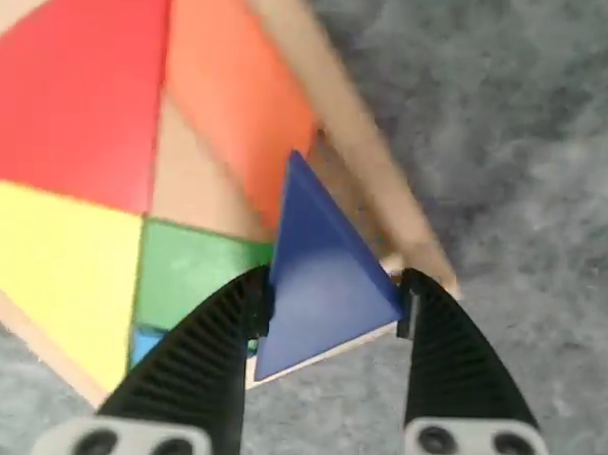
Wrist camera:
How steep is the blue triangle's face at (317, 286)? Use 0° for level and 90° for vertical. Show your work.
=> Normal (right, down, forward): x=-0.15, y=0.43, z=-0.89
Up: x=-0.11, y=0.45, z=-0.88
Result: 3 deg
